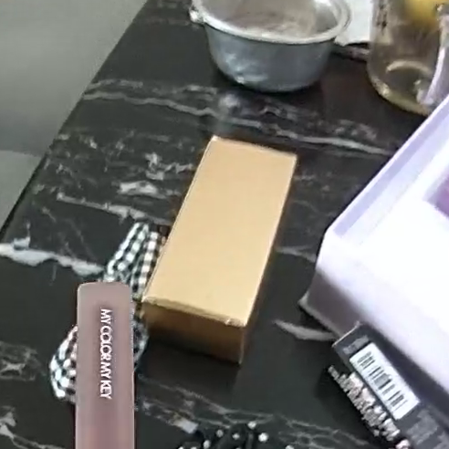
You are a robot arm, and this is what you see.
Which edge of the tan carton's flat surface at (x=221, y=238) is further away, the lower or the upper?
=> upper
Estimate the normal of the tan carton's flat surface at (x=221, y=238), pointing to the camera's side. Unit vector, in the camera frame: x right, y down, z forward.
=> [0.00, -0.62, -0.78]
